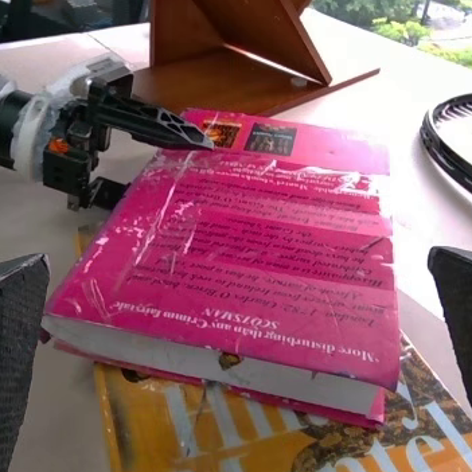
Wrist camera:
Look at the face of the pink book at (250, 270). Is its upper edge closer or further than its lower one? Further.
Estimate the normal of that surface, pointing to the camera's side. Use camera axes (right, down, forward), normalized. (0.05, -0.79, -0.62)
